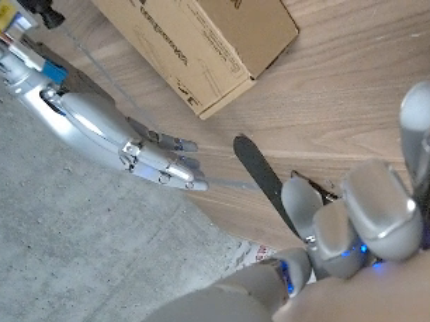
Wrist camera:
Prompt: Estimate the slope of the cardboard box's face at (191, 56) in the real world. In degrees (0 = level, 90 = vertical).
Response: 1 deg.

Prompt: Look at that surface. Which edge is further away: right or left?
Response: Left.

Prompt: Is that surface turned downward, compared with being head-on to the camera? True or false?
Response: True.

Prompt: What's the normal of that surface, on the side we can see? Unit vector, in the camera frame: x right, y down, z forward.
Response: [-0.62, 0.71, -0.34]

